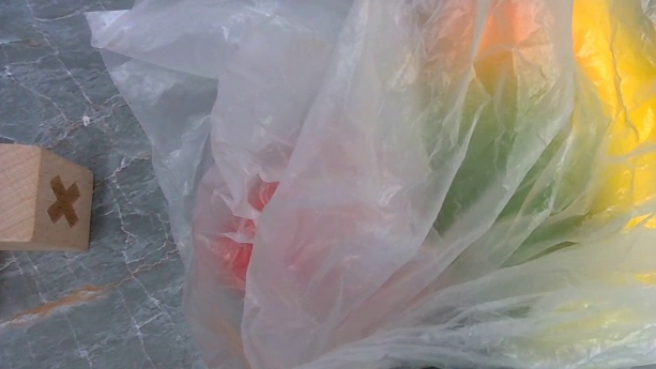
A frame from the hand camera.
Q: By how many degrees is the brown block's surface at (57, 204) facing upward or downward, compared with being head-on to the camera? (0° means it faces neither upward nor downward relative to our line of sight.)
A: down by 3 deg
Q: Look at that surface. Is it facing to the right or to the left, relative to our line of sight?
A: right
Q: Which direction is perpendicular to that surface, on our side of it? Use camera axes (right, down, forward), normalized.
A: (1.00, 0.04, -0.08)
